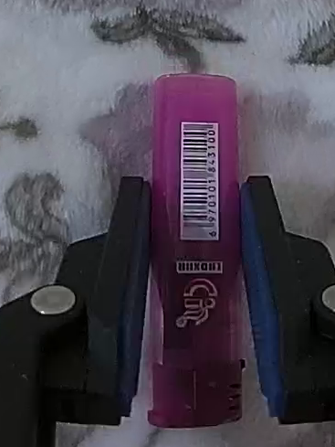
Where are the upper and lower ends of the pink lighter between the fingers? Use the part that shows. 198,74 and 194,428
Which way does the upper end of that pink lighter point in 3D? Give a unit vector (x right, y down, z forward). x=0.02, y=-1.00, z=0.07
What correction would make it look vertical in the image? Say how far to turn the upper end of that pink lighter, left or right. turn it 1° left
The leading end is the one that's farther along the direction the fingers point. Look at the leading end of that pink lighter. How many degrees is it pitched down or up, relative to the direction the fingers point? 53° up
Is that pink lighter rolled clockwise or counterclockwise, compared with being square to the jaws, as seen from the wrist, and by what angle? 1° clockwise
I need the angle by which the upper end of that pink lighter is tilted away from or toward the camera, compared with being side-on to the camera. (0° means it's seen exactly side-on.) 1° away
